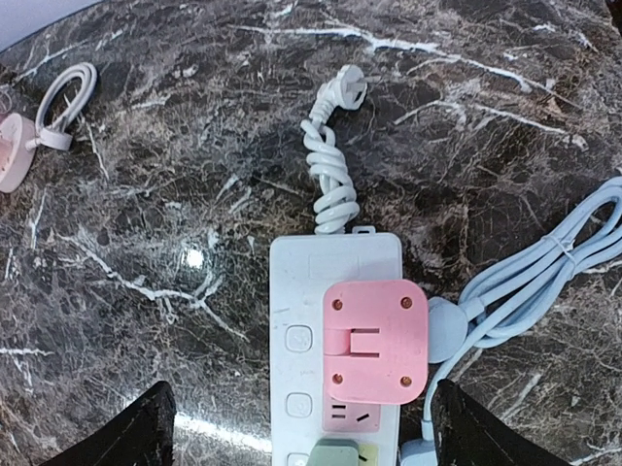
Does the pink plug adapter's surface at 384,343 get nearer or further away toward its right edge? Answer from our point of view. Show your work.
Normal (right, down, forward): x=-0.39, y=-0.18, z=-0.90
Result: nearer
